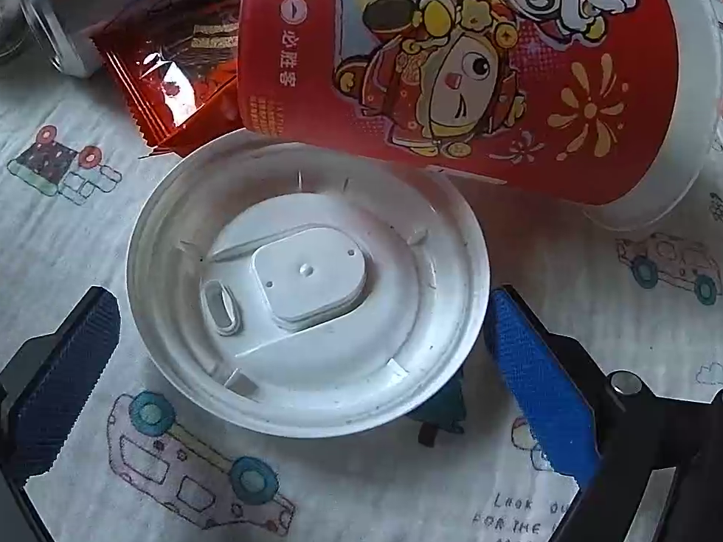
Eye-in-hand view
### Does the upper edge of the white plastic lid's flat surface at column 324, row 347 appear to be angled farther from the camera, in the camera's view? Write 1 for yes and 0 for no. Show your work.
Normal (right, down, forward): (0.08, -0.36, -0.93)
Result: 1

